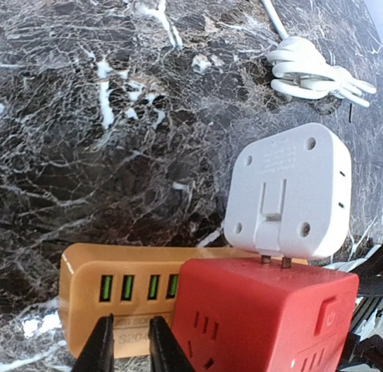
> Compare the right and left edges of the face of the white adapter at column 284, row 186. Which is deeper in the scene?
The left edge.
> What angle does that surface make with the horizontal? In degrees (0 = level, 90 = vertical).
87°.
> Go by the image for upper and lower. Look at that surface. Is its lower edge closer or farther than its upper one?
Closer.
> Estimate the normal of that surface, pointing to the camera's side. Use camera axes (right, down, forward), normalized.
(-0.83, -0.27, -0.49)
